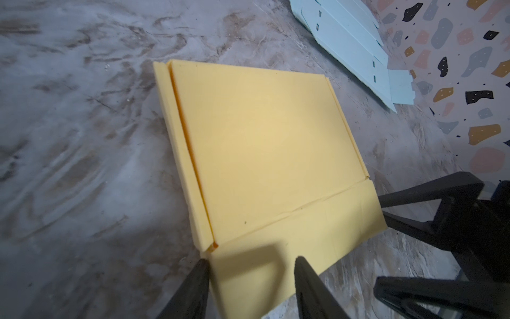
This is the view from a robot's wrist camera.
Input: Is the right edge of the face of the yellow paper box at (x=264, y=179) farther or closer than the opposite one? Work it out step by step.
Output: Normal (right, down, forward): x=0.46, y=-0.32, z=-0.83
Result: Farther
